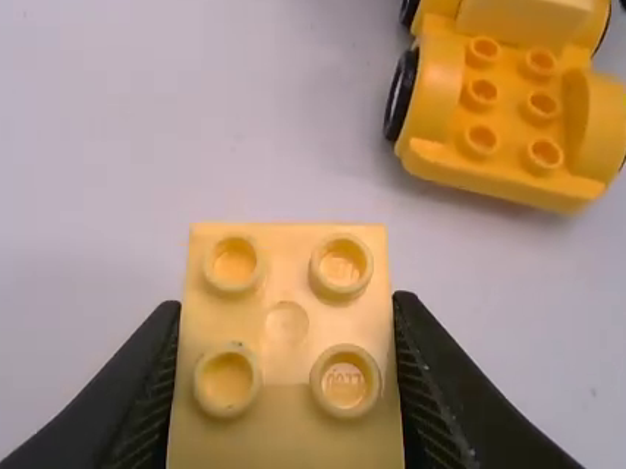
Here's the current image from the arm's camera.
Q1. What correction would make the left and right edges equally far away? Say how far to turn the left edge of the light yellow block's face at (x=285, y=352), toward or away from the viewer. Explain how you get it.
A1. Normal (right, down, forward): x=0.05, y=-0.34, z=-0.94
Result: turn it 1° away from the viewer

